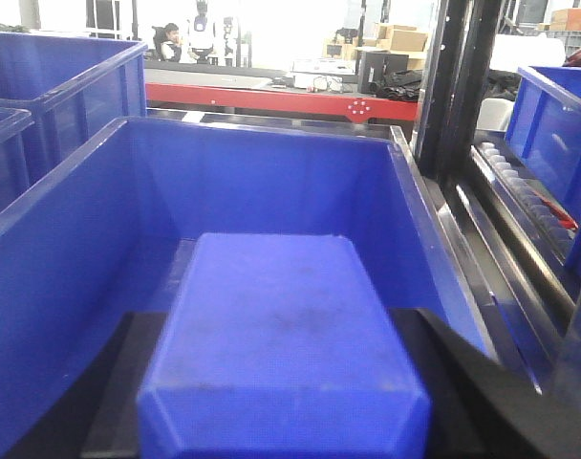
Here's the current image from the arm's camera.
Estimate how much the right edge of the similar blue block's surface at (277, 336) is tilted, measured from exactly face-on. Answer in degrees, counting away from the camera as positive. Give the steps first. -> Normal (right, down, forward): x=0.05, y=-0.91, z=-0.41
Result: 4
